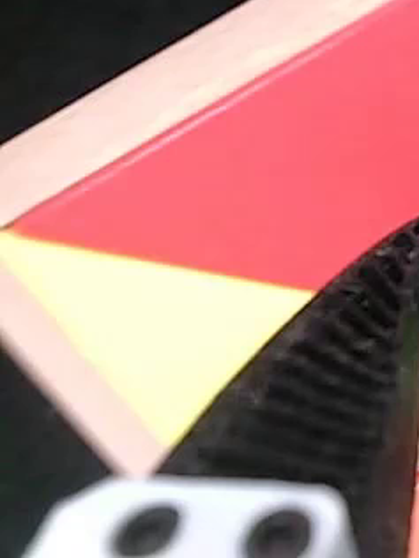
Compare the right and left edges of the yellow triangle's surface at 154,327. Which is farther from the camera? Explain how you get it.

Normal (right, down, forward): (-0.22, 0.44, -0.87)
Result: Left.

